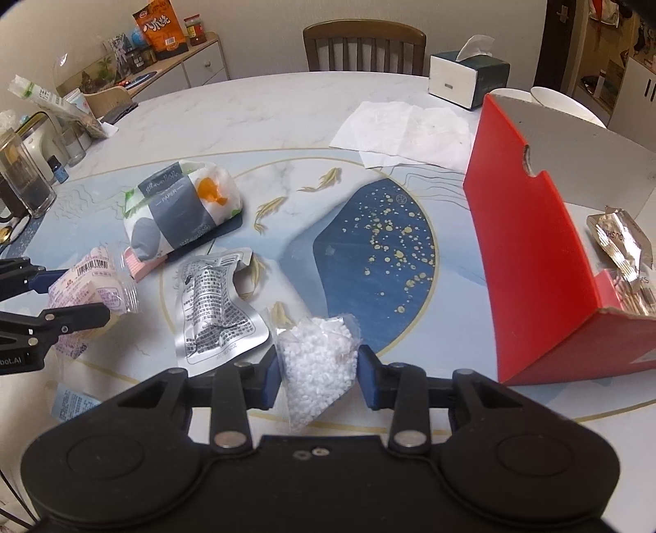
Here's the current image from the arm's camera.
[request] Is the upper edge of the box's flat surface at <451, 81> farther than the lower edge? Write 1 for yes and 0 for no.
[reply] 0
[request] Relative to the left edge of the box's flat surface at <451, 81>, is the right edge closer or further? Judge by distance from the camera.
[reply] closer
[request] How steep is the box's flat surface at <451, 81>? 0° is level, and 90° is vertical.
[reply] 90 deg
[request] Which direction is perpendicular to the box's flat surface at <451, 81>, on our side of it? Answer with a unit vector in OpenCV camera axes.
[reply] (-0.76, 0.56, -0.32)
